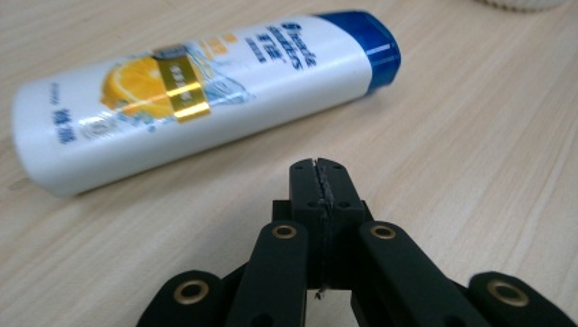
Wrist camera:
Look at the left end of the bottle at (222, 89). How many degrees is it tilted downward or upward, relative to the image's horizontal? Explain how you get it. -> Ends: left (15, 152); right (397, 37)
Result: 17° down
